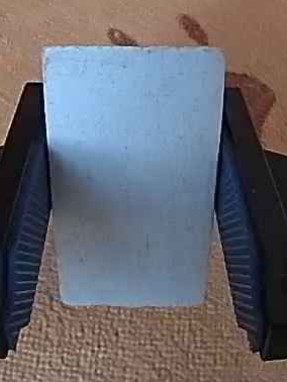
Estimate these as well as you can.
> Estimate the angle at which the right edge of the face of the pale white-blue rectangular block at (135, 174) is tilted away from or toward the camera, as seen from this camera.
Toward by 1°.
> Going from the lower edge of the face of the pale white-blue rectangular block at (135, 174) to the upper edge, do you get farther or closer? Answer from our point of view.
Closer.
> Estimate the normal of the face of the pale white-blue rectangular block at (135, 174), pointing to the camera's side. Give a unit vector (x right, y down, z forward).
[-0.01, 0.58, -0.82]
